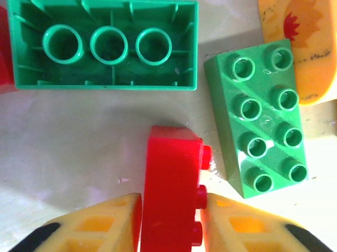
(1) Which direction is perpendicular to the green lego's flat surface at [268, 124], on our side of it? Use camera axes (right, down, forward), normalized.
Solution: (0.07, 0.12, -0.99)
